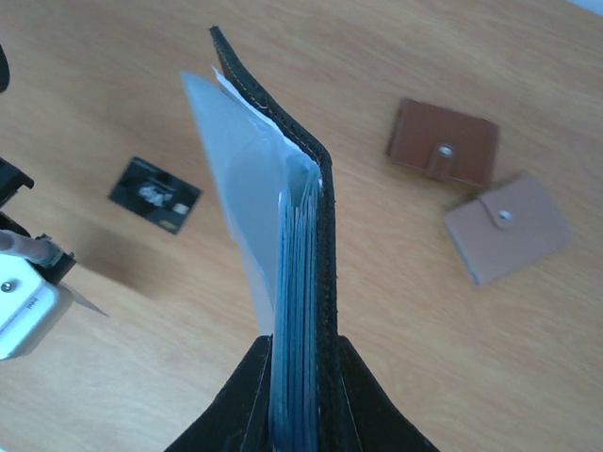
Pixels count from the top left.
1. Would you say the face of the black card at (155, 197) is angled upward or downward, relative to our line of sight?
up
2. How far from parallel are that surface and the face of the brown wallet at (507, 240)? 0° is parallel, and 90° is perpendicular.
1 degree
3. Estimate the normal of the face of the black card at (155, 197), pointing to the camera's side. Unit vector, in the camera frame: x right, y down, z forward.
x=0.02, y=-0.18, z=-0.98
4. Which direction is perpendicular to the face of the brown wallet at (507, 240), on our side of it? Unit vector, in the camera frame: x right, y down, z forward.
x=-0.01, y=-0.20, z=-0.98
